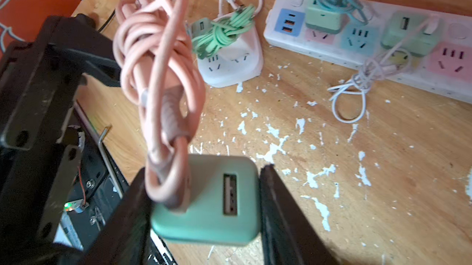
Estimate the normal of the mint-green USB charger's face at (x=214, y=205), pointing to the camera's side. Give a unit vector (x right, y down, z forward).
(0.10, -0.24, -0.97)

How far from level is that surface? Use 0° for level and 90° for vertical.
28 degrees

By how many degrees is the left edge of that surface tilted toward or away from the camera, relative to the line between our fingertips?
away from the camera by 1 degree

